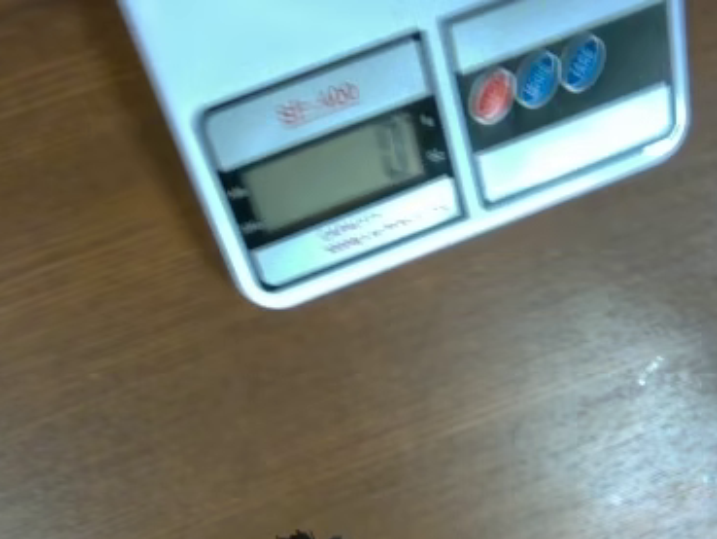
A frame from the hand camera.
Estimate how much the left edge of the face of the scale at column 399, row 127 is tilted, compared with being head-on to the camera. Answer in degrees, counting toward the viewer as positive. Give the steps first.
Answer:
Normal (right, down, forward): (0.24, 0.23, -0.94)
Result: 17
